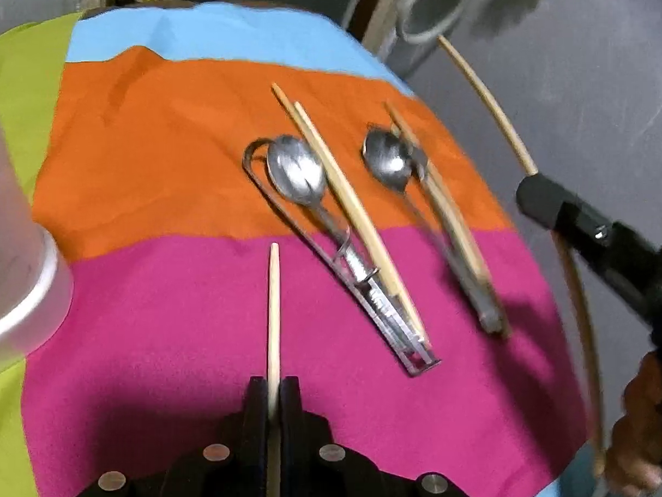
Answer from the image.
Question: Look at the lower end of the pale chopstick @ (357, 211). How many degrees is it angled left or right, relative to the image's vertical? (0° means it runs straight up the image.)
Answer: right by 29 degrees

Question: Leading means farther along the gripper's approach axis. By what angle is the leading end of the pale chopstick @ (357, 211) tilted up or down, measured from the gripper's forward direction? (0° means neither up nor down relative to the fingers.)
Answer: up by 52 degrees

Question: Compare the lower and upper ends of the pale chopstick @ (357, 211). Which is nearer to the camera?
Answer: lower

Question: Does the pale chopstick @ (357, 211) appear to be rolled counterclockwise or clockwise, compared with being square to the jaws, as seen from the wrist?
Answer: counterclockwise

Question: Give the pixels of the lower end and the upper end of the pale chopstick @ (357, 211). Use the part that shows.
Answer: (424, 348) and (274, 83)

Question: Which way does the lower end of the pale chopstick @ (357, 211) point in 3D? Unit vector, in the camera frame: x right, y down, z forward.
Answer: [0.38, 0.82, -0.43]

